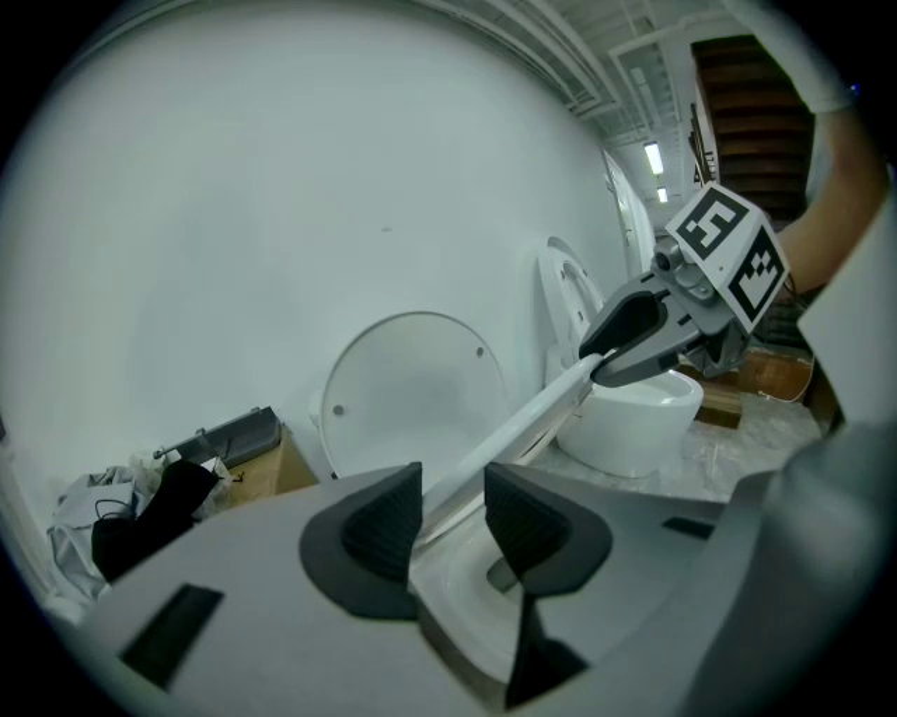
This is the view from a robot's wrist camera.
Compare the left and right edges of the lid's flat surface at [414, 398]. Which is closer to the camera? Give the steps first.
Normal (right, down, forward): [0.53, 0.02, -0.85]
Result: The left edge.
